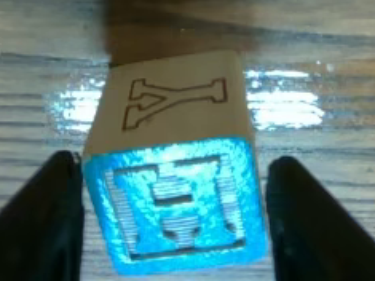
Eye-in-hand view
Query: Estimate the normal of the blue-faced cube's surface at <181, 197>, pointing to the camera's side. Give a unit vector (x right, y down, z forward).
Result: [-0.02, 0.51, -0.86]
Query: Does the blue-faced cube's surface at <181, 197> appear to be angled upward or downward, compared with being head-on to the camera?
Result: Down.
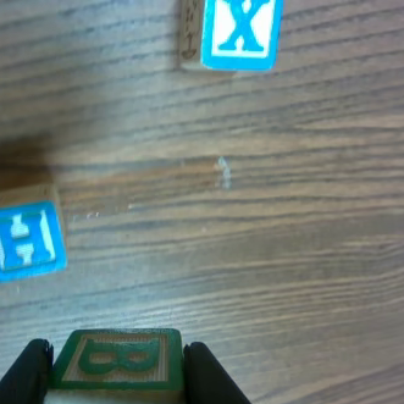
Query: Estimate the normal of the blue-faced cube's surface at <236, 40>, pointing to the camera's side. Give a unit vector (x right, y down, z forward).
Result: [0.32, 0.28, -0.90]
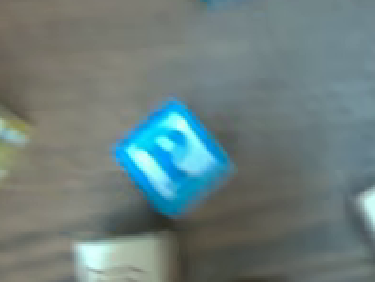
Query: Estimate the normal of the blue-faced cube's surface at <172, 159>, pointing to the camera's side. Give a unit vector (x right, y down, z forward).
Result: [-0.14, -0.06, -0.99]
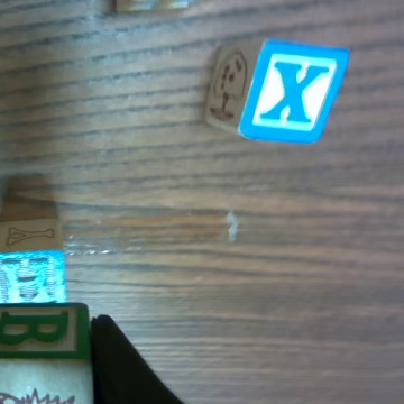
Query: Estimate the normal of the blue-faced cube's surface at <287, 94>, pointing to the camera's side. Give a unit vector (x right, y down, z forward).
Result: [0.37, 0.35, -0.86]
